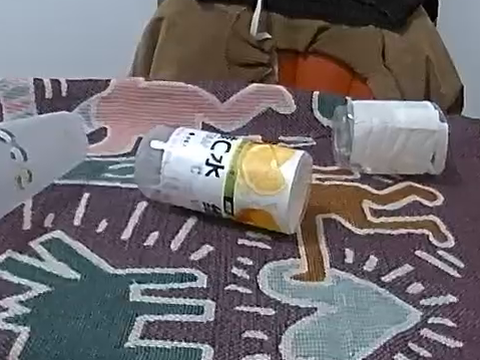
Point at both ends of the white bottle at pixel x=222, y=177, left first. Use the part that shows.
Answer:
x=135, y=159 and x=308, y=195
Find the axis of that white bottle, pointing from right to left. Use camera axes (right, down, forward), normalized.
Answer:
x=-0.94, y=-0.19, z=0.29
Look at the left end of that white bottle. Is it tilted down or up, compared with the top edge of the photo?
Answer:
Up
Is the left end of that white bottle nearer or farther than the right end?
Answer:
Farther
